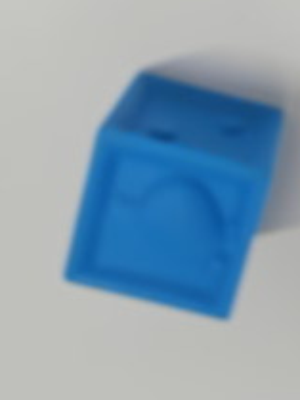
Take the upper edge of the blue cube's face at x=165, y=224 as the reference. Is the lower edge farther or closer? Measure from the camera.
farther
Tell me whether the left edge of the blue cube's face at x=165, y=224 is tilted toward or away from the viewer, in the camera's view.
away from the viewer
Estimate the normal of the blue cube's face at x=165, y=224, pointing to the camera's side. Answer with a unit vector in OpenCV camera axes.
x=-0.21, y=0.42, z=-0.88
